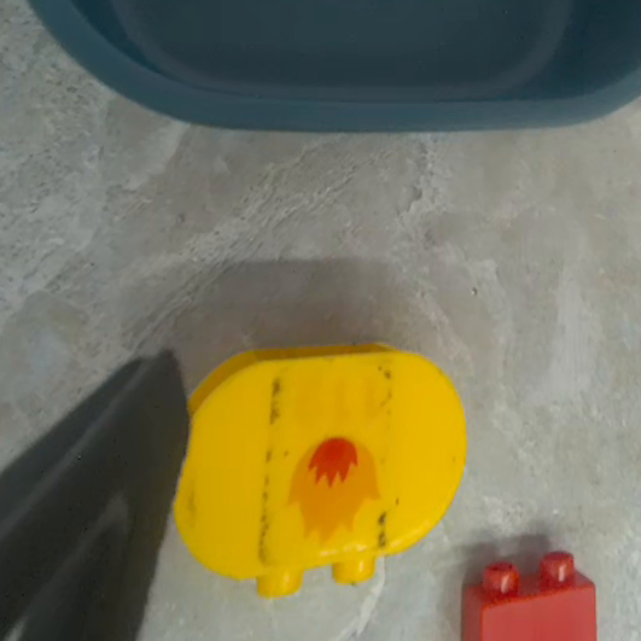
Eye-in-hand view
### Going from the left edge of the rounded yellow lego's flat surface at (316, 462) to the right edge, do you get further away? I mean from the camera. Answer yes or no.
Yes

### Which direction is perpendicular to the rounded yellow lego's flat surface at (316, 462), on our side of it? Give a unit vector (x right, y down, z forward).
[0.15, 0.05, -0.99]

